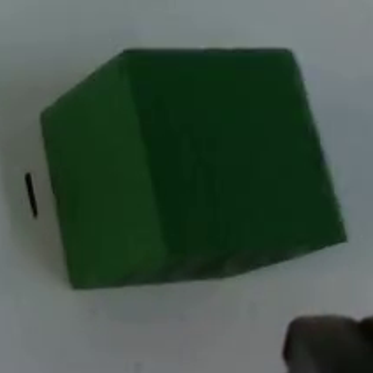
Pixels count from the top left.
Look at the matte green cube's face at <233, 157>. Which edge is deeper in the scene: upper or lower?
upper

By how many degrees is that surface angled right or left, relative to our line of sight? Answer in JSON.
{"direction": "right", "degrees": 33}

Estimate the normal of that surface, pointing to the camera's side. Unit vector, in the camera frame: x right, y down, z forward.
x=0.48, y=-0.27, z=-0.83

